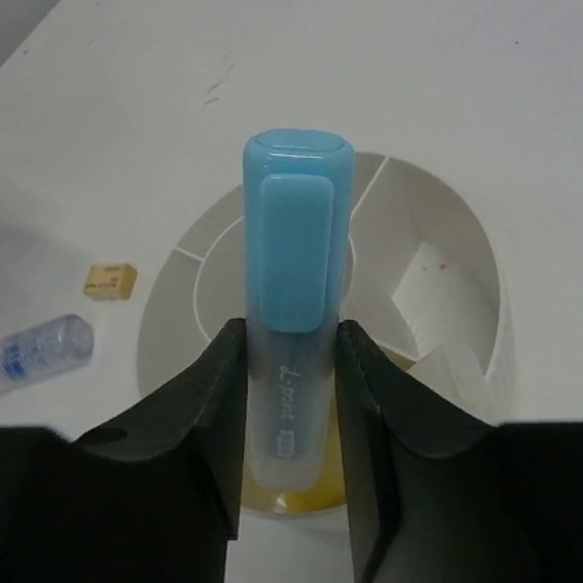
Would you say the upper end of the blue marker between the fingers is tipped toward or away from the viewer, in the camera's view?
Toward
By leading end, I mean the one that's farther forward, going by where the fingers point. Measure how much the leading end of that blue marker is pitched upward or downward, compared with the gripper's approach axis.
Up by 74 deg
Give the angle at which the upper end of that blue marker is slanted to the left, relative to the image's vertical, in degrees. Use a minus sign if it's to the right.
-3
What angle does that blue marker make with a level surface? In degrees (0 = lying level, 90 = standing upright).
55 deg
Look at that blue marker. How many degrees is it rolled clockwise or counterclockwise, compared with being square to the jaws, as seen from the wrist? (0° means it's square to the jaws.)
CW by 3 deg
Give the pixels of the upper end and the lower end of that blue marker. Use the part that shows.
x=301, y=130 and x=285, y=489
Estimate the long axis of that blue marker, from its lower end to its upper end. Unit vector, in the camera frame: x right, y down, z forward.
(0.03, -0.80, -0.59)
